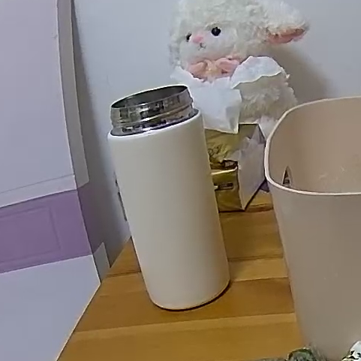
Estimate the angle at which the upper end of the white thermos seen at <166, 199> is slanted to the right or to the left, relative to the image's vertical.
left by 11 degrees
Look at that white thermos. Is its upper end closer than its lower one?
yes
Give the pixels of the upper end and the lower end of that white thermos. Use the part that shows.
<148, 89> and <189, 309>
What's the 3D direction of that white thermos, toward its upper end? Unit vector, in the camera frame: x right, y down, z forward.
x=-0.18, y=-0.93, z=-0.32
